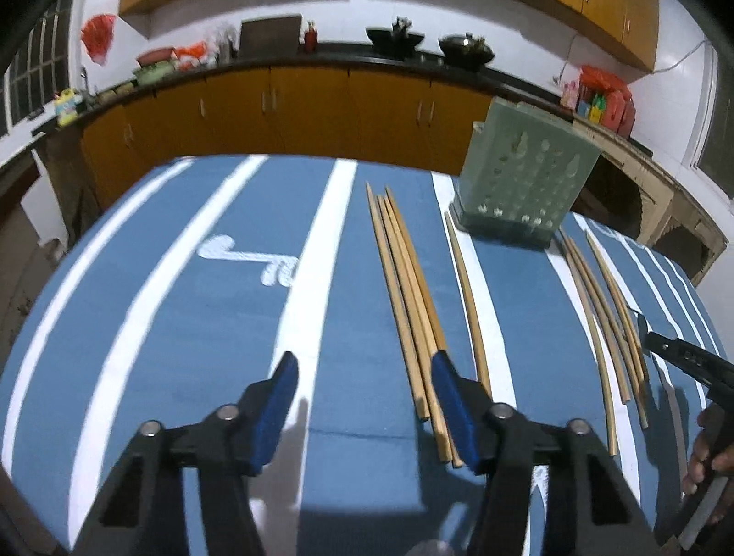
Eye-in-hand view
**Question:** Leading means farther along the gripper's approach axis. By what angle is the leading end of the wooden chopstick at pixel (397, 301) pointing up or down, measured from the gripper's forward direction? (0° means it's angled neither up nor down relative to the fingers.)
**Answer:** up by 33 degrees

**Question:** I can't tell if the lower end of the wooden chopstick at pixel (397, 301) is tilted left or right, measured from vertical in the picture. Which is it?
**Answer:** right

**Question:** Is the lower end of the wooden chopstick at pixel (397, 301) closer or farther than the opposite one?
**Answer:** closer

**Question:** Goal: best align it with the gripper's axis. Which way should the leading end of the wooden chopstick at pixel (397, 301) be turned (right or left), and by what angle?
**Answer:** turn it right by 8 degrees

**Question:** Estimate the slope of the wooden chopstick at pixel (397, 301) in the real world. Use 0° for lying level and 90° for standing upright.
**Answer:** 1 degree

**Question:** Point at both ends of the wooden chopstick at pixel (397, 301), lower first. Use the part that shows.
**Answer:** (424, 420) and (366, 183)

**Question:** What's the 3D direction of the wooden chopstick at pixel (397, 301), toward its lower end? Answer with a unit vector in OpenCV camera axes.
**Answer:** x=0.12, y=0.72, z=-0.69

